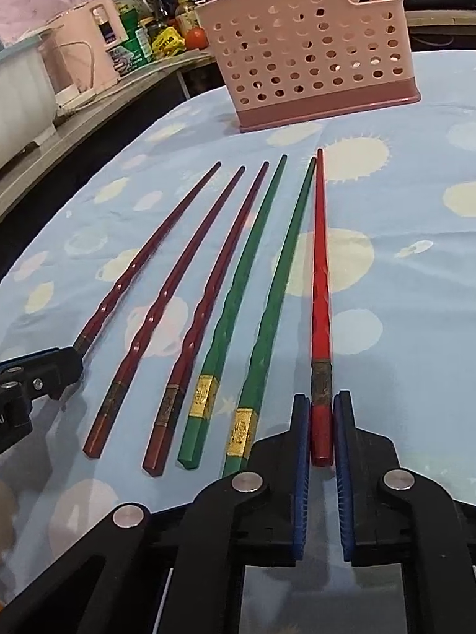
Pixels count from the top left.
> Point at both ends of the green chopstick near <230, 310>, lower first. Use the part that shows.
<186, 468> and <285, 155>
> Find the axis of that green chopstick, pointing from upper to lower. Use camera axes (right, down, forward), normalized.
x=-0.23, y=0.76, z=-0.61
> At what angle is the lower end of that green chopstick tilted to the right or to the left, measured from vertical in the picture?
Left by 18 degrees
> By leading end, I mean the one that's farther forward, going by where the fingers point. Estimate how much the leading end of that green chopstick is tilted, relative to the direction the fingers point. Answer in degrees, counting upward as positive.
34
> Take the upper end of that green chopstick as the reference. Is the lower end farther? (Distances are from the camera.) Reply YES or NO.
NO
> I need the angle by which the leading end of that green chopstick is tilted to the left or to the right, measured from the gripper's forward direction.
Right by 6 degrees
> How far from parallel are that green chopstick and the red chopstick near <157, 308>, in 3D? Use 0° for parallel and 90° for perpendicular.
5 degrees
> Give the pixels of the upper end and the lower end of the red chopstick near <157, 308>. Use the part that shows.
<243, 167> and <89, 457>
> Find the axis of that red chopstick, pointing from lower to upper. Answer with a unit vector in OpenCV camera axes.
x=0.30, y=-0.77, z=0.56
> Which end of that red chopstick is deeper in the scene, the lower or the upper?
Upper
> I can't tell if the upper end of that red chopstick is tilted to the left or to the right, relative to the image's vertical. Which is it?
Right
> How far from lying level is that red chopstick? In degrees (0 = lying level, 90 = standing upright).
0 degrees
